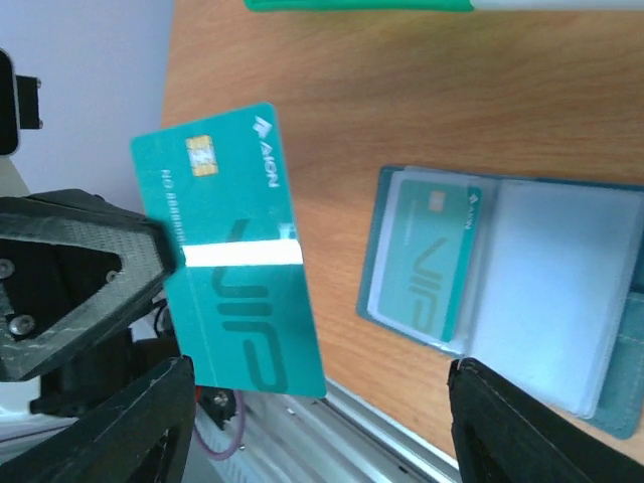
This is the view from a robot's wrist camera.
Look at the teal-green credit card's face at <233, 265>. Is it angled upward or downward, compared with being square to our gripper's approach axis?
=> up
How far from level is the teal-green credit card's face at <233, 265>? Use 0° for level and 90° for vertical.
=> 30°
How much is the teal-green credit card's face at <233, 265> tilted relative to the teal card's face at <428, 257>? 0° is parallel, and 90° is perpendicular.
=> 32°
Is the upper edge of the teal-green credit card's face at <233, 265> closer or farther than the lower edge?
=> closer
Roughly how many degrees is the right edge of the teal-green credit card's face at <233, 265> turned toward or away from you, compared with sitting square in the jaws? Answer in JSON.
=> {"direction": "toward", "degrees": 22}
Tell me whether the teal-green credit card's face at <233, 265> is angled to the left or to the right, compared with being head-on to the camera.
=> left
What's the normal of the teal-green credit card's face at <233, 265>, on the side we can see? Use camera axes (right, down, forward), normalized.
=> x=-0.38, y=0.24, z=-0.89
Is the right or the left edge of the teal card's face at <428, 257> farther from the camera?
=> the left edge
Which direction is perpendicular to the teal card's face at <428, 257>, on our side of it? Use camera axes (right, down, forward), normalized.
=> x=-0.78, y=-0.04, z=-0.63
